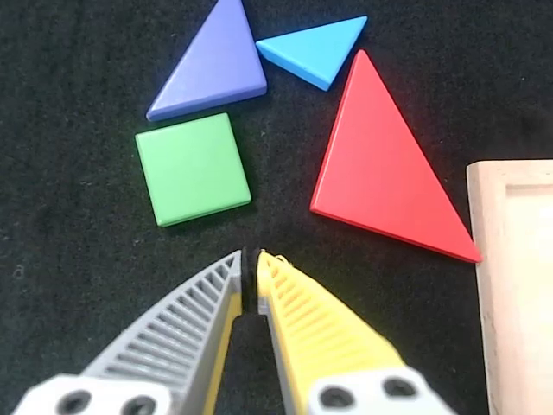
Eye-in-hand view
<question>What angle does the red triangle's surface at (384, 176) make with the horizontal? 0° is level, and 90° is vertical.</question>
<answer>1°</answer>
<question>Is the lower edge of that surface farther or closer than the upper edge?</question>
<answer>closer</answer>
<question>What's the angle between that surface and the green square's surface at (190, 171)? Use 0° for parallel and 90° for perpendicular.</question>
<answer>3°</answer>
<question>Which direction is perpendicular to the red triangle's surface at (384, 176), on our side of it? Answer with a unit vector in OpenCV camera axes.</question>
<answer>x=0.02, y=-0.19, z=-0.98</answer>
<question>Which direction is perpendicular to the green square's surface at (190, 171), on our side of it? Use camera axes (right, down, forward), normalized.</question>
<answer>x=0.04, y=-0.14, z=-0.99</answer>
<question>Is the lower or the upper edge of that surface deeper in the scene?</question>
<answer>the upper edge</answer>
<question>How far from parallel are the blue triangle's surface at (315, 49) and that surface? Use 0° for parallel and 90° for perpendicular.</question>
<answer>3°</answer>
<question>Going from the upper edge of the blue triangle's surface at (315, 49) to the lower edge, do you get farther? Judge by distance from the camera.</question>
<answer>no</answer>
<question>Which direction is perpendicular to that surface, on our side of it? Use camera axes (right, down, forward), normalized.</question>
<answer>x=0.01, y=-0.19, z=-0.98</answer>
